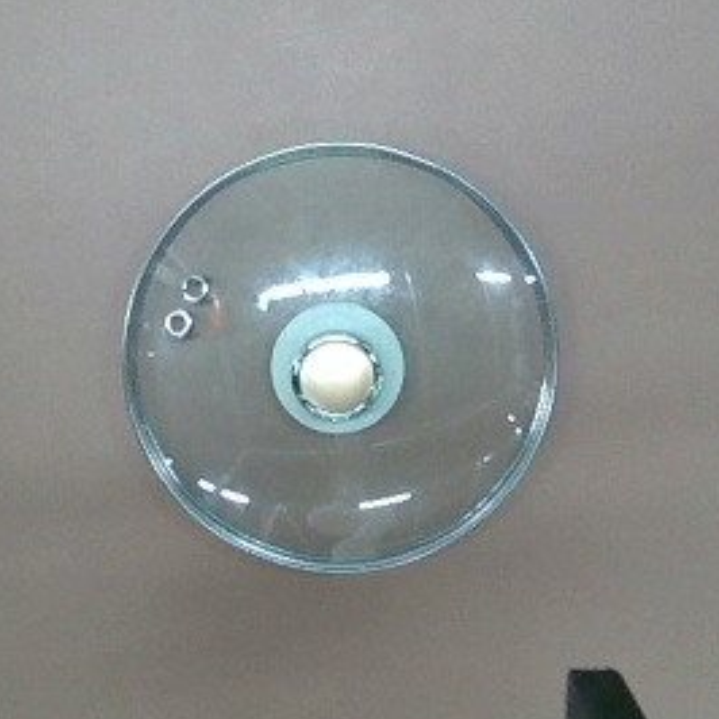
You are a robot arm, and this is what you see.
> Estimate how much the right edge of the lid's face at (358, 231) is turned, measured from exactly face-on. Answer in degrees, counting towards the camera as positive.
-1
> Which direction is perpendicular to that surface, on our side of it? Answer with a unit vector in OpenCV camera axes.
(0.03, 0.14, -0.99)
